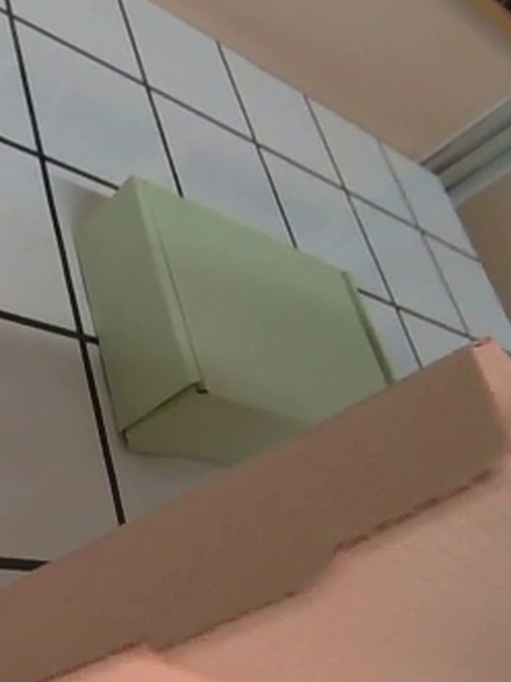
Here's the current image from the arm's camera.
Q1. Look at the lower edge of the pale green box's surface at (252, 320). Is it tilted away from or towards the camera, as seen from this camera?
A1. Towards.

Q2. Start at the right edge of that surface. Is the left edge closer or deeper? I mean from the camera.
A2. Closer.

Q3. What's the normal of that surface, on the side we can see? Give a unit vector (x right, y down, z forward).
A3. (0.75, -0.49, -0.45)

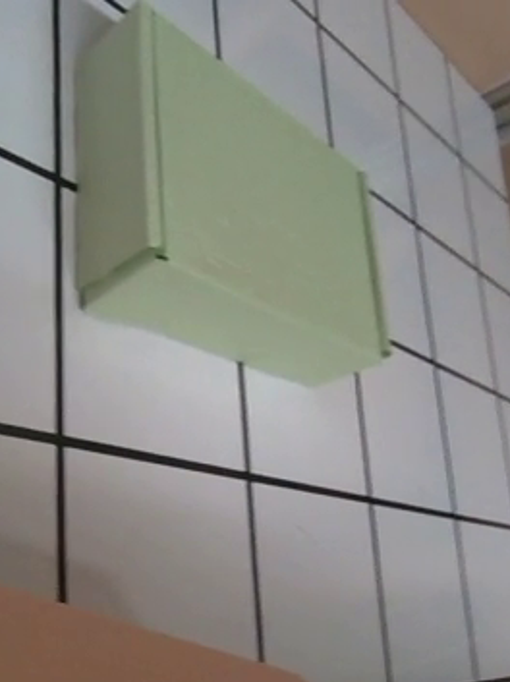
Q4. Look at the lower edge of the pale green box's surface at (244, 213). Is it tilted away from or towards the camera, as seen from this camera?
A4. Towards.

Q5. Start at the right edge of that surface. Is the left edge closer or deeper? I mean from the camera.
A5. Closer.

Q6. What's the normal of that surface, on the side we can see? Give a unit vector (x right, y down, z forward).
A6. (0.77, -0.29, -0.56)

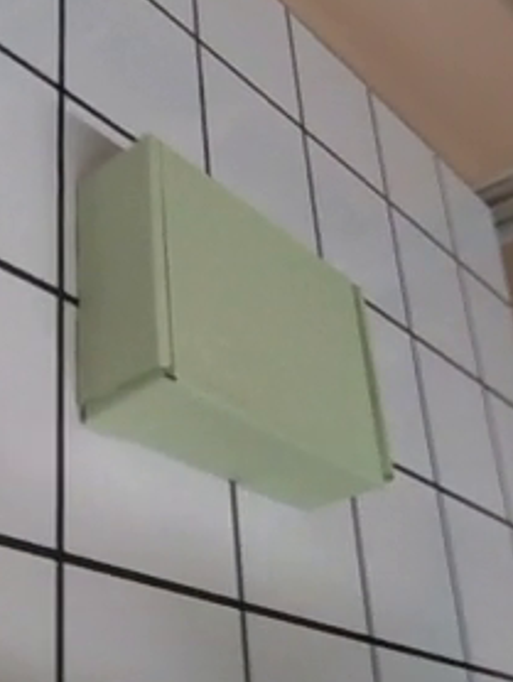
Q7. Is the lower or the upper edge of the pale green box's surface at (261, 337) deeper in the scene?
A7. Upper.

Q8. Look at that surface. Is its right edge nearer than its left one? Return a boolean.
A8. False

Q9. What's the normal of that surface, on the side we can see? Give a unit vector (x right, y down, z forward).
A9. (0.81, -0.34, -0.48)

